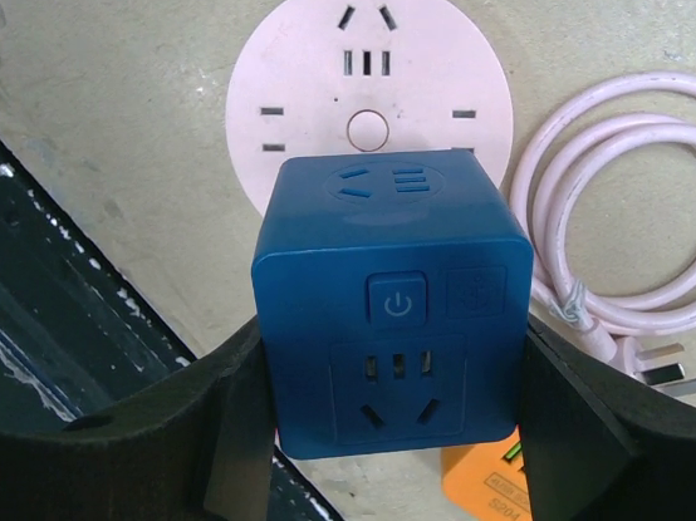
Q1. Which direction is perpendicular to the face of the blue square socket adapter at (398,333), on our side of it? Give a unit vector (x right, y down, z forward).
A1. (-0.02, 0.42, -0.91)

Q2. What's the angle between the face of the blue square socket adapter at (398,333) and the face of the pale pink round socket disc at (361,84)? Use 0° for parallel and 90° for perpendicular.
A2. 9°

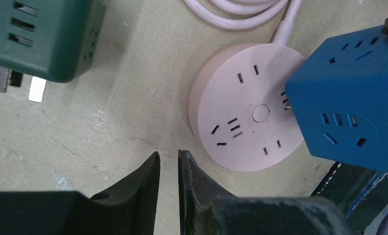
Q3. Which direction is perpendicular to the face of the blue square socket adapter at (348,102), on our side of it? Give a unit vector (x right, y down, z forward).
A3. (-0.78, 0.53, -0.34)

